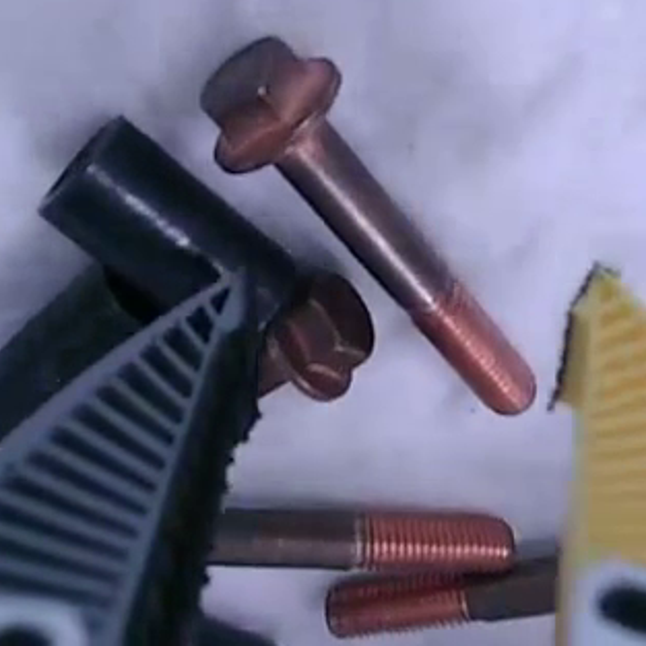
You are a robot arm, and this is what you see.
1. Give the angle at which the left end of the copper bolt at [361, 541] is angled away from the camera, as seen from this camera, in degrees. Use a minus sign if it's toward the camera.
-6
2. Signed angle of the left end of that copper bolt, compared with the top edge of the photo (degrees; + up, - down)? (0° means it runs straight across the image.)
2
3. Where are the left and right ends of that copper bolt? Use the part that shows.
[211, 536] and [513, 547]
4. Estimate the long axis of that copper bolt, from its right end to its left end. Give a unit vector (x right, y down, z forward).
(-1.00, -0.05, -0.05)
